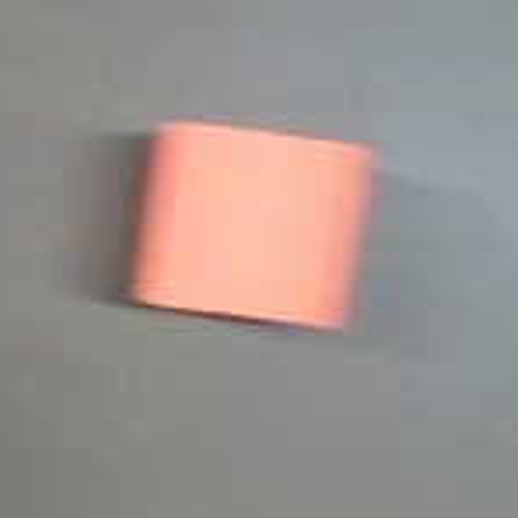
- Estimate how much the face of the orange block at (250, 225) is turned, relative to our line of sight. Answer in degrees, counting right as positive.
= 5
